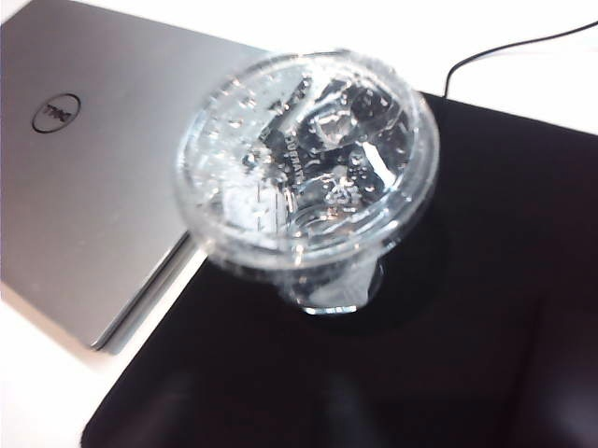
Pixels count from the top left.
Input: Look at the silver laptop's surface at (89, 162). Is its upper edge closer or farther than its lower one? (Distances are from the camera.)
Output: farther
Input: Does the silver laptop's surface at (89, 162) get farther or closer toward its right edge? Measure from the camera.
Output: closer
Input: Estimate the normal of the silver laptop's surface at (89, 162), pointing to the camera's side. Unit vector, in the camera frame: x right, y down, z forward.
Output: (-0.19, -0.48, -0.85)
